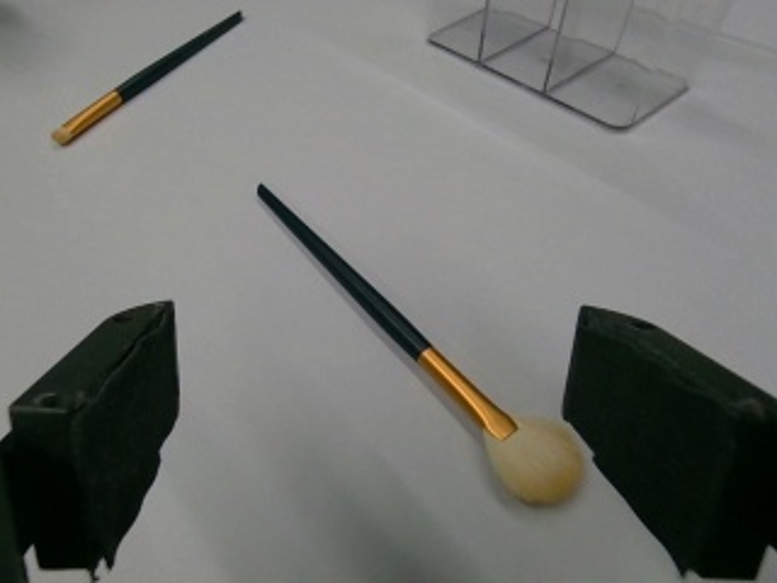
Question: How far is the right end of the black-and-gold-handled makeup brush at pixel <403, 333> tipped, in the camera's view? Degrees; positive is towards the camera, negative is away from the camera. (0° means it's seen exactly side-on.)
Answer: 30

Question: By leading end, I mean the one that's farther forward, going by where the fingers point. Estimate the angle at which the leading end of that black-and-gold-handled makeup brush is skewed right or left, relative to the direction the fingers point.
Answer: 37° left

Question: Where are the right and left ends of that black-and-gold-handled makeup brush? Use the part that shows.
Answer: <569, 497> and <257, 189>

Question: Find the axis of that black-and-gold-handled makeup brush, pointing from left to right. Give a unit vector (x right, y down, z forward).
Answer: (0.63, 0.59, -0.50)

